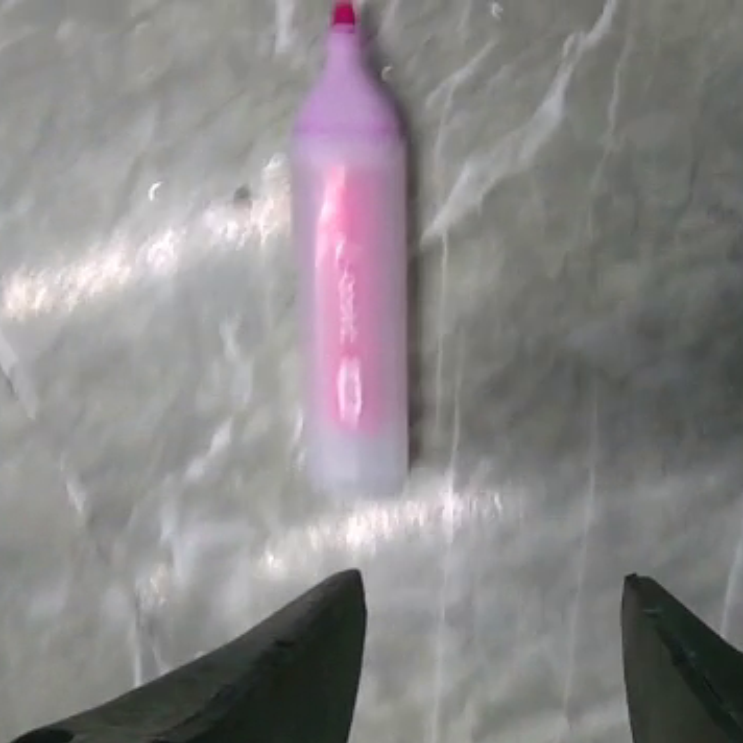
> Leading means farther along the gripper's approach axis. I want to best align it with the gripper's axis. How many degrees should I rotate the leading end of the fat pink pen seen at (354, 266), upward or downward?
Turn it down by 59°.
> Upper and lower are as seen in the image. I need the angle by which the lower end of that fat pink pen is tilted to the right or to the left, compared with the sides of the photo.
Right by 2°.
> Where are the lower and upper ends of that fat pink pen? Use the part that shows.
(363, 495) and (344, 2)
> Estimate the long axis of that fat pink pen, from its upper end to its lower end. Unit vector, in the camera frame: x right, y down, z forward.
x=0.02, y=0.98, z=0.18
